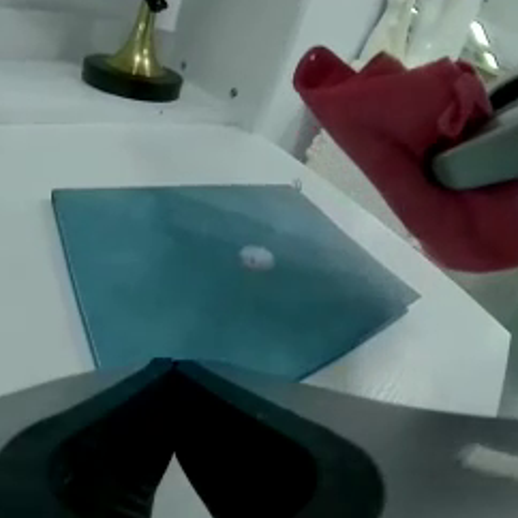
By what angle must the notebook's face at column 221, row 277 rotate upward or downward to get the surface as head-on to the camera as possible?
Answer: turn it 45 deg down
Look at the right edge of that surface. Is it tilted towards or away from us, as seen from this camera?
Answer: away
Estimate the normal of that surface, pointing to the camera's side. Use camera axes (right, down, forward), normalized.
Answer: x=0.41, y=-0.71, z=-0.58
